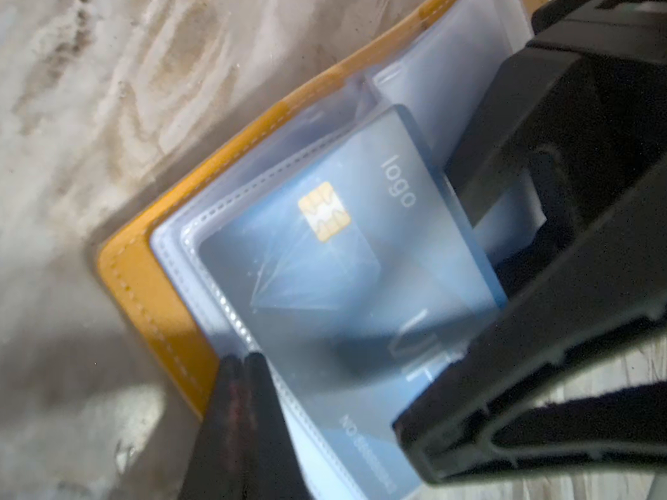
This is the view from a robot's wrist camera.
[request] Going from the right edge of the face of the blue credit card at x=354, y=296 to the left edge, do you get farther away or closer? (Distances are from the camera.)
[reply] closer
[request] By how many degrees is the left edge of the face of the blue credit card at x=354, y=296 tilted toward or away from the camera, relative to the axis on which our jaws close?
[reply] 5° toward
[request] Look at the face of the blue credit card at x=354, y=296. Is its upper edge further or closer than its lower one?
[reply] closer
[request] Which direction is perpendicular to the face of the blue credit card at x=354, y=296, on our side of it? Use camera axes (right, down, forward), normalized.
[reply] x=0.29, y=0.39, z=-0.88
